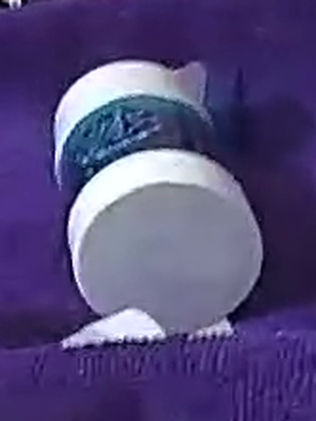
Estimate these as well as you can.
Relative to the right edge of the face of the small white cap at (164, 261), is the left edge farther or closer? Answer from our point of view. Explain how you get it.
Normal (right, down, forward): (0.14, 0.39, -0.91)
Result: closer

